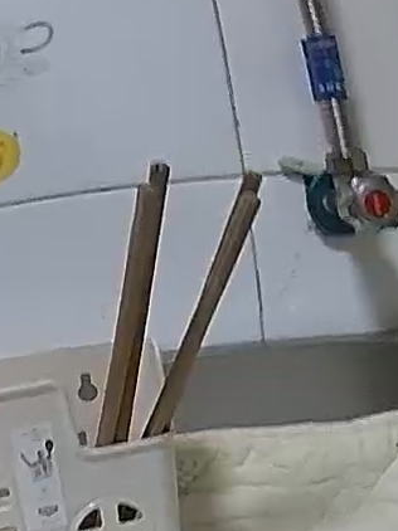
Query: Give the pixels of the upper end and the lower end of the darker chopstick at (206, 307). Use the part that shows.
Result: (258, 173) and (152, 441)
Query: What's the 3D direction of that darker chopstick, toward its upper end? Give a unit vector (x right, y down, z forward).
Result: (0.32, -0.86, -0.40)
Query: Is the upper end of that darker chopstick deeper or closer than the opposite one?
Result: Closer
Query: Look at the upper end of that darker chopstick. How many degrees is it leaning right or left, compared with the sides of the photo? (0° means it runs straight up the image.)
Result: 22 degrees right
